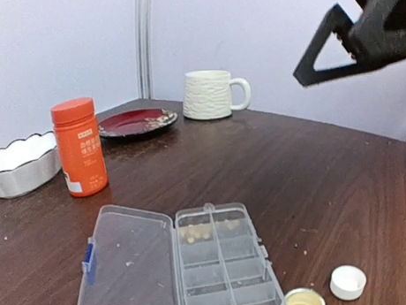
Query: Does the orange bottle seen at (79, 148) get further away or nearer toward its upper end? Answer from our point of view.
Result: nearer
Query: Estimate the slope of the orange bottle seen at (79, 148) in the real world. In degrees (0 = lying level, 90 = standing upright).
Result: 89 deg
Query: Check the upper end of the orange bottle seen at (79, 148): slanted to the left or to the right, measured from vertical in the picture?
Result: to the left
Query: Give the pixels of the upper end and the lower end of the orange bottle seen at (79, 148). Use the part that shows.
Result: (71, 100) and (91, 195)
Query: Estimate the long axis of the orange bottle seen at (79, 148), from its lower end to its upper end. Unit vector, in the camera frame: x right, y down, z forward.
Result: [-0.05, -0.92, -0.38]
